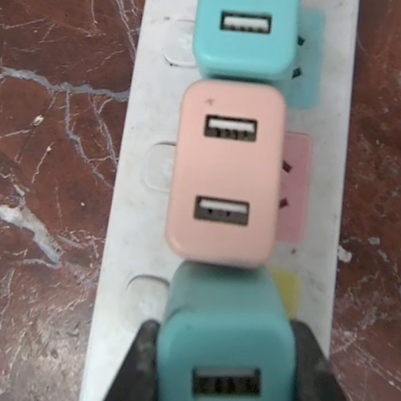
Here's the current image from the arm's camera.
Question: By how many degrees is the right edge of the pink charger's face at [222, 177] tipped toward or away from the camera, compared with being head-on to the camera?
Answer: toward the camera by 5°

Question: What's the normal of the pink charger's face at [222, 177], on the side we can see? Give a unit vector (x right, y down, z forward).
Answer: x=-0.14, y=0.03, z=-0.99

